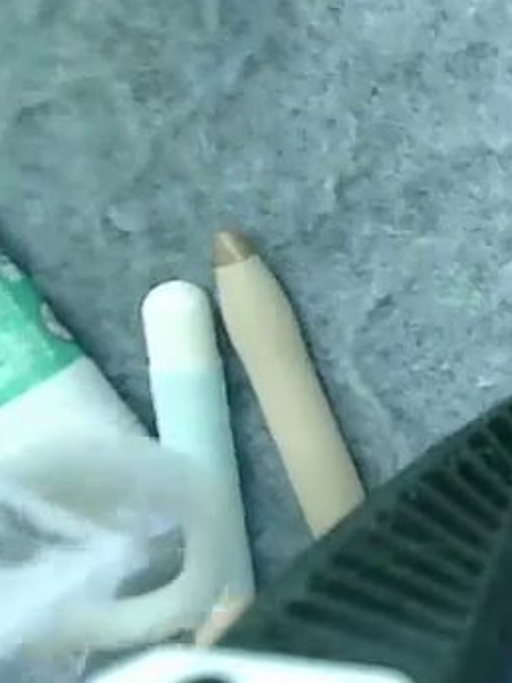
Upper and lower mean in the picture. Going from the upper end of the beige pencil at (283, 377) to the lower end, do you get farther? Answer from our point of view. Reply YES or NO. YES
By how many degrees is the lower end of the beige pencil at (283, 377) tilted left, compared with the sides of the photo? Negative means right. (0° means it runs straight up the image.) -22
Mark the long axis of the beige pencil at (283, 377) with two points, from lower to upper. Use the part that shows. (342, 524) and (224, 231)
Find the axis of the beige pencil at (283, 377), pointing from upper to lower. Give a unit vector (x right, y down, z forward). x=0.36, y=0.91, z=0.21
